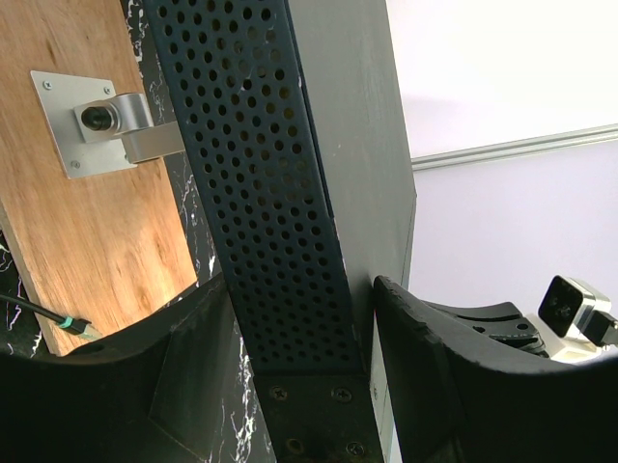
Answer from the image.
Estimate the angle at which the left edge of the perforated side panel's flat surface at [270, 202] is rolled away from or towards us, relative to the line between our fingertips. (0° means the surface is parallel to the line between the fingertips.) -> Away by 16 deg.
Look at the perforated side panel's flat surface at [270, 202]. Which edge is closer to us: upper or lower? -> Upper.
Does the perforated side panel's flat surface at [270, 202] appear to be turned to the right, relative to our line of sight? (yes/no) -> No.
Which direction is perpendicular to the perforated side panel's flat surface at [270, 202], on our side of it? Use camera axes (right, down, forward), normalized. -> x=-0.28, y=0.32, z=-0.91
